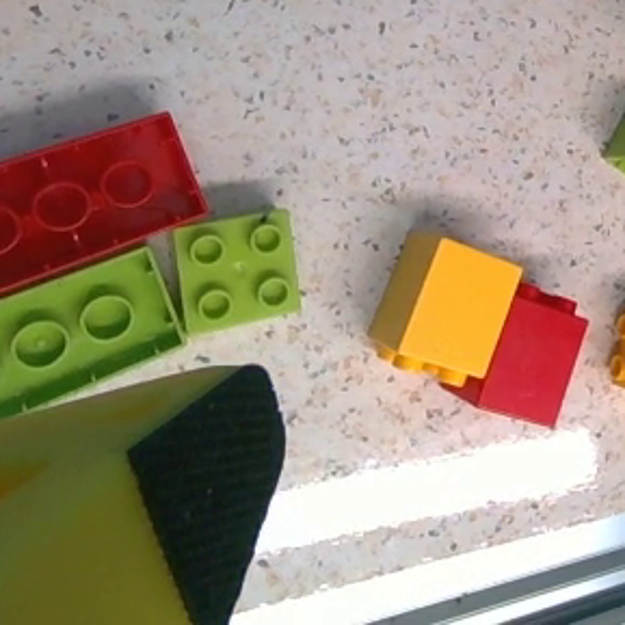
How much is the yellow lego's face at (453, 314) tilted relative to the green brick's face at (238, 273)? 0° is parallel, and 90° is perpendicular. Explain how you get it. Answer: Normal (right, down, forward): (0.22, 0.15, -0.96)
Other normal: (0.24, 0.15, -0.96)
Result: 1°
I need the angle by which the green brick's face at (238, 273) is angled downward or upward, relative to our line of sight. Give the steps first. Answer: Normal (right, down, forward): (0.24, 0.15, -0.96)
Result: downward by 6°
